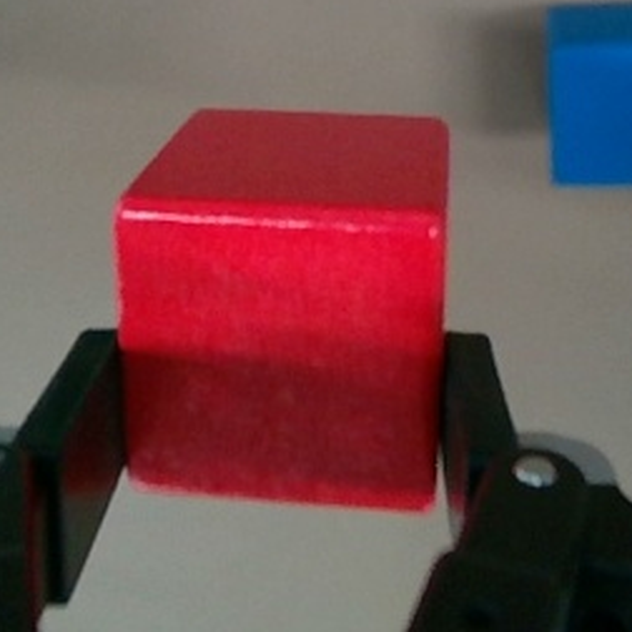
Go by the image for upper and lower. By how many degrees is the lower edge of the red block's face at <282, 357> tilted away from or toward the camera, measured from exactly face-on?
28 degrees away from the camera
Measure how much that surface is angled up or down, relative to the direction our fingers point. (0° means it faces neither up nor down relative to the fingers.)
2 degrees down
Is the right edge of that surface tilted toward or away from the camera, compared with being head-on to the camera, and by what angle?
11 degrees toward the camera
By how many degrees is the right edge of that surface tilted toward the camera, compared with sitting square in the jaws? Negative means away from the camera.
6
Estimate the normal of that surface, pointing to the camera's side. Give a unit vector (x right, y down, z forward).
[-0.14, 0.43, -0.89]
